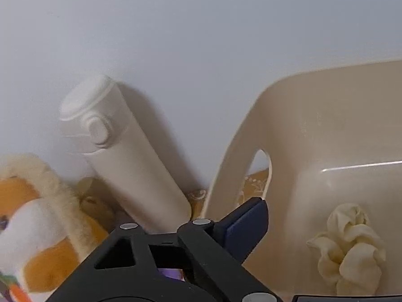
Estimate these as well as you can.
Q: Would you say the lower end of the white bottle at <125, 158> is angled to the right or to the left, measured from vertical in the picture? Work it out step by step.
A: Ends: lower <178, 228>; upper <79, 84>
Result: to the right
